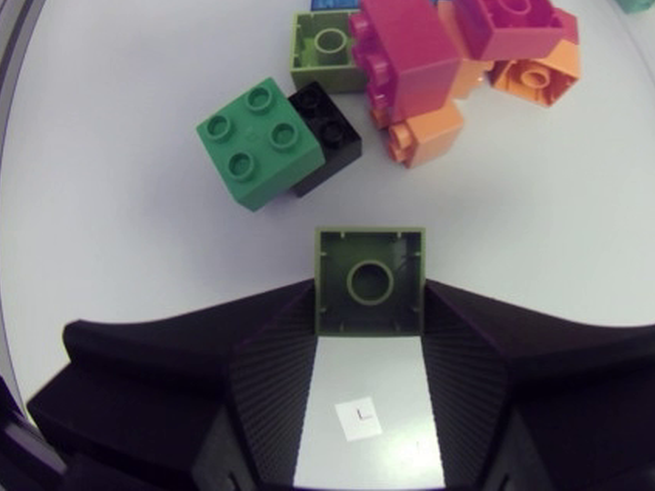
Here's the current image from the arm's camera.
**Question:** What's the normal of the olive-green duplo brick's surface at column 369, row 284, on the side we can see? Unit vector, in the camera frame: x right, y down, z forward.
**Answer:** [-0.18, -0.10, -0.98]

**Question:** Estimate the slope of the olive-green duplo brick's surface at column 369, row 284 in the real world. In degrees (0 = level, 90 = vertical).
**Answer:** 5 degrees

